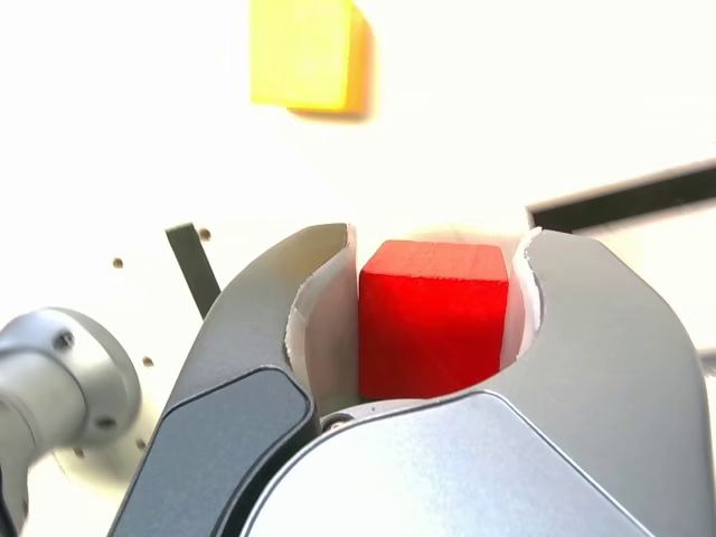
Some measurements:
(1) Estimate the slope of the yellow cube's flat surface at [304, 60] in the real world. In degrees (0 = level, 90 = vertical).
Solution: 1 deg
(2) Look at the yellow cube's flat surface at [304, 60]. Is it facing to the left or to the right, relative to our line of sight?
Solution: left
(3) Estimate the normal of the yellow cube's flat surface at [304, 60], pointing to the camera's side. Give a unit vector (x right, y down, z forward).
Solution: [-0.22, 0.31, -0.93]
